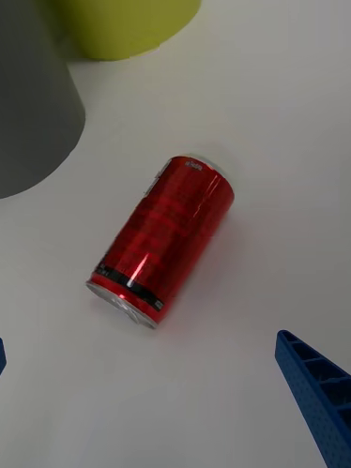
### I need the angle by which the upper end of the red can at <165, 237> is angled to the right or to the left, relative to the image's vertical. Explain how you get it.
Ends: upper <211, 162>; lower <120, 311>
Result: 31 degrees right.

